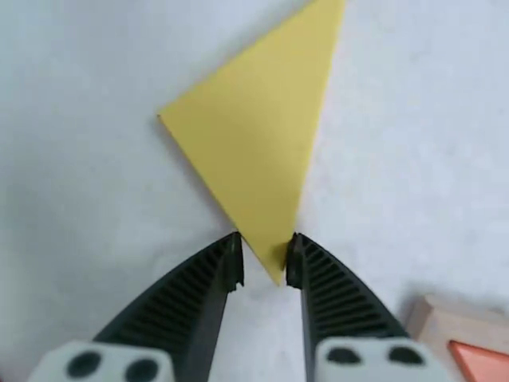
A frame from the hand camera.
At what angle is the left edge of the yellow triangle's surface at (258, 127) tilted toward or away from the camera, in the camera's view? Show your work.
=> Normal (right, down, forward): x=-0.01, y=0.25, z=-0.97
Result: 0 degrees
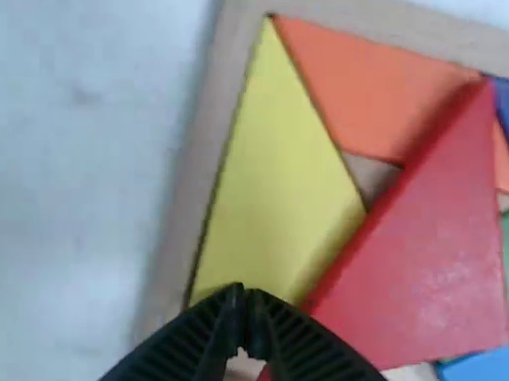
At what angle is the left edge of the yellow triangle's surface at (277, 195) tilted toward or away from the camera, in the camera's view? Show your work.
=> Normal (right, down, forward): x=-0.09, y=0.26, z=-0.96
Result: Away by 3 degrees
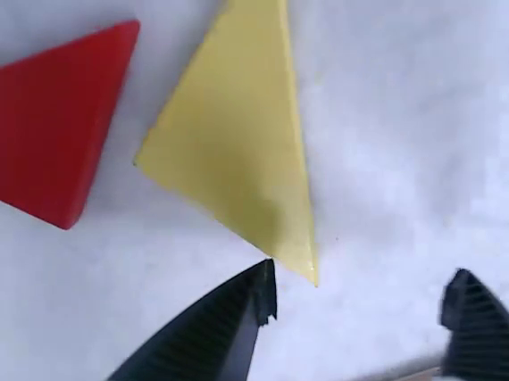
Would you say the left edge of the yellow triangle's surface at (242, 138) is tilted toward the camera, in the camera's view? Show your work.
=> Normal (right, down, forward): x=-0.15, y=0.41, z=-0.90
Result: Nope
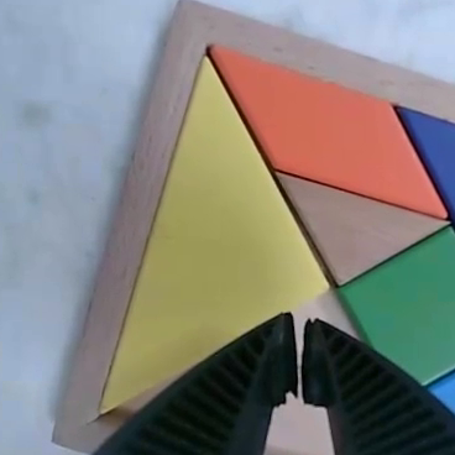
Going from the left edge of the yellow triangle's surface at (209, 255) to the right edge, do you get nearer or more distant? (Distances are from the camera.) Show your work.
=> Normal (right, down, forward): x=-0.14, y=0.00, z=-0.99
Result: Nearer
